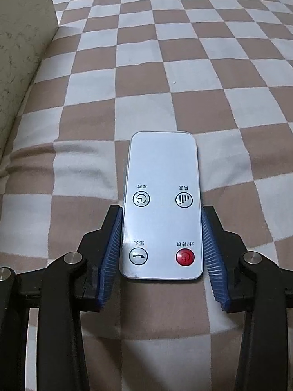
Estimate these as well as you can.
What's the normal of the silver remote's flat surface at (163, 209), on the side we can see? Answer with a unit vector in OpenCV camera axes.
(-0.05, -0.37, -0.93)
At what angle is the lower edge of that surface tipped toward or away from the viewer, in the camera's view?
toward the viewer by 18 deg
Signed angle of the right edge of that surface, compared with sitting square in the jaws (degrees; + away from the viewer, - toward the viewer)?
0
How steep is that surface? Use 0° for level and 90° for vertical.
2 deg
